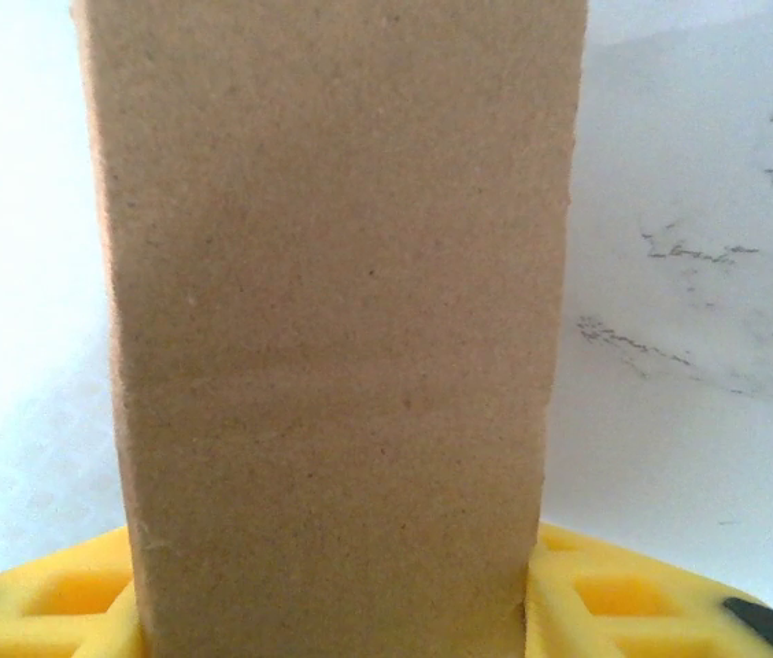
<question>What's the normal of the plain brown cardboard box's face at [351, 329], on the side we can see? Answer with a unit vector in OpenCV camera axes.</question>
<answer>[0.24, 0.21, -0.95]</answer>
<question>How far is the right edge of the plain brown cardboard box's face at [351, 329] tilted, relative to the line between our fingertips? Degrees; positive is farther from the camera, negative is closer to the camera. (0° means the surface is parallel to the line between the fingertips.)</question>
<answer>11</answer>
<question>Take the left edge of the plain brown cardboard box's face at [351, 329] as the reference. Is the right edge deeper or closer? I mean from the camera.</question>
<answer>Deeper.</answer>
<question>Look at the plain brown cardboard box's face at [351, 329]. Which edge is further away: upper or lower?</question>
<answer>Lower.</answer>
